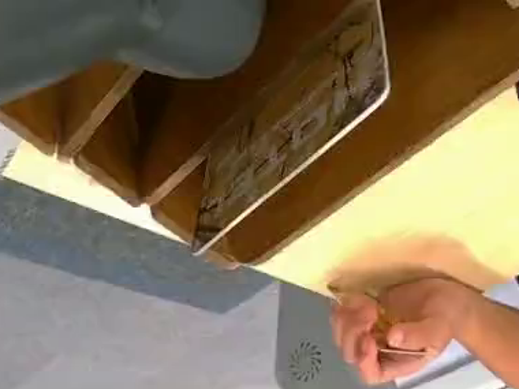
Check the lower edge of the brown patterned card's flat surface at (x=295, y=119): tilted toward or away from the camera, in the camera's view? Toward
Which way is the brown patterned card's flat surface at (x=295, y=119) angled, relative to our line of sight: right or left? Left
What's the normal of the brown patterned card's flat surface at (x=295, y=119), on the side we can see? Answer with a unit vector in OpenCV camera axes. x=-0.73, y=-0.57, z=-0.39
